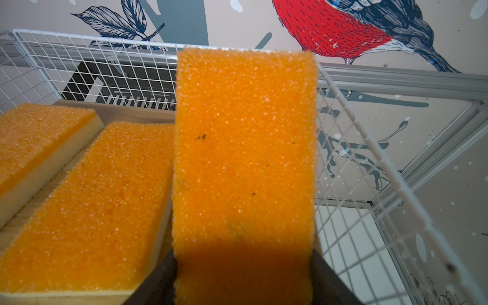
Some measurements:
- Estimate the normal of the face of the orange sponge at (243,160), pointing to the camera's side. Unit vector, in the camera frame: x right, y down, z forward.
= x=-0.01, y=0.01, z=-1.00
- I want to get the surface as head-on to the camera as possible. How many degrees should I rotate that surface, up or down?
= Turn it 3 degrees up
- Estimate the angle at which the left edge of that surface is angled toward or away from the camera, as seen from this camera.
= 0 degrees
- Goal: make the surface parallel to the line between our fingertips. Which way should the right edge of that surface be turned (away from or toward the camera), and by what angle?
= Turn it 1 degree away from the camera
